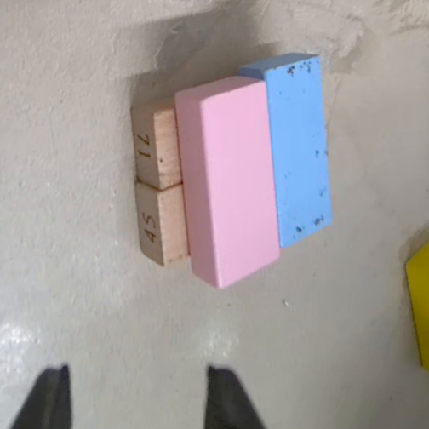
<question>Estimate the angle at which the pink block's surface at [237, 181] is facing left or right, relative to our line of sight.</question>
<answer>right by 43°</answer>
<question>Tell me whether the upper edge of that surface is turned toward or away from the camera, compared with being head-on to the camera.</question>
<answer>toward</answer>
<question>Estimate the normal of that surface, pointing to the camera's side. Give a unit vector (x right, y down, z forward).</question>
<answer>(0.64, 0.25, -0.73)</answer>
